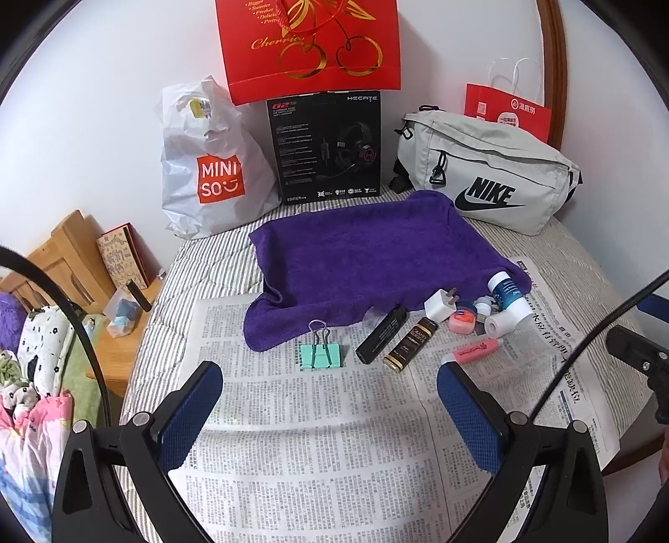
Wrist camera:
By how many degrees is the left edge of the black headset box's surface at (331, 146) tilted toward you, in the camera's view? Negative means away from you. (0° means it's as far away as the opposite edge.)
6
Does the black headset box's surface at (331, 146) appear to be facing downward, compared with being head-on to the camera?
yes
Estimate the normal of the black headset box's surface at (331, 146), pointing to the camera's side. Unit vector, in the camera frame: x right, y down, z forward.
[0.11, 0.67, -0.73]
